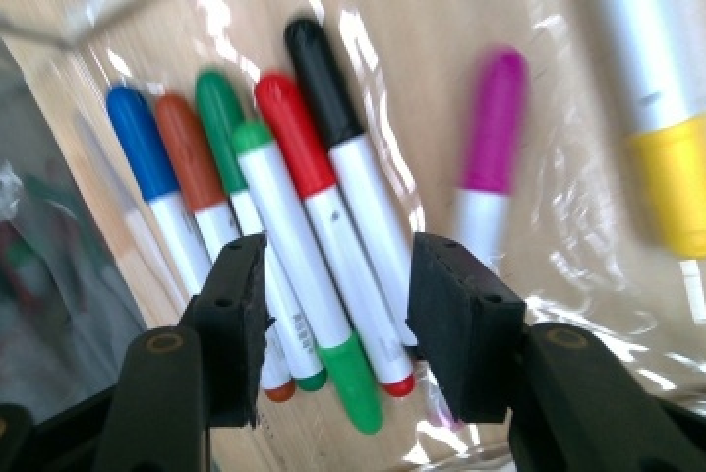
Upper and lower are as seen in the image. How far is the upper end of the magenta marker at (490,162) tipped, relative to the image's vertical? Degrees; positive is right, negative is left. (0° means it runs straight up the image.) 10
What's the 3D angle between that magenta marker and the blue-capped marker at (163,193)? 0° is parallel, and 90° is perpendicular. 24 deg
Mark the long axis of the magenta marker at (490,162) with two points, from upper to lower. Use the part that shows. (509,47) and (473,265)
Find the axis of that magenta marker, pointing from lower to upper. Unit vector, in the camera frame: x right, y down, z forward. x=0.11, y=-0.98, z=-0.19
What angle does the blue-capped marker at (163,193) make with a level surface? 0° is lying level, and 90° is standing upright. 2 deg
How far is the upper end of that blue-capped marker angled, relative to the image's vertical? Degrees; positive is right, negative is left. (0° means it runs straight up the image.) -23
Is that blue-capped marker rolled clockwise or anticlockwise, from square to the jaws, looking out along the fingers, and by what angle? 20 deg anticlockwise
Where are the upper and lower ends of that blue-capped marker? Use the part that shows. (118,86) and (203,289)
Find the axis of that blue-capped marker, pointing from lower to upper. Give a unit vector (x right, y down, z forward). x=-0.31, y=-0.92, z=-0.23
